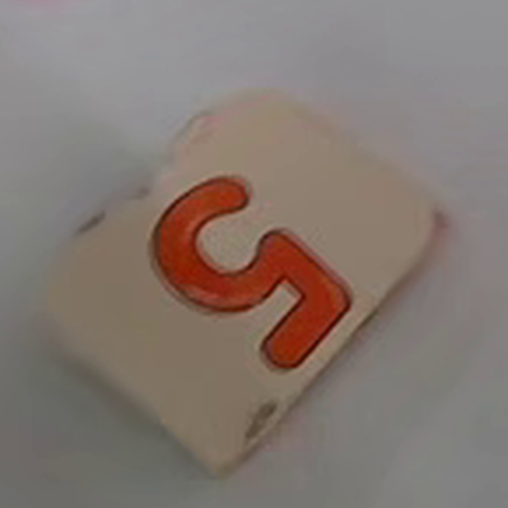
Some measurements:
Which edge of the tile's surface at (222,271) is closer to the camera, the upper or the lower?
The lower edge
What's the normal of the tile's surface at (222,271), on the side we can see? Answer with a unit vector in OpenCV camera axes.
(0.06, -0.46, -0.89)
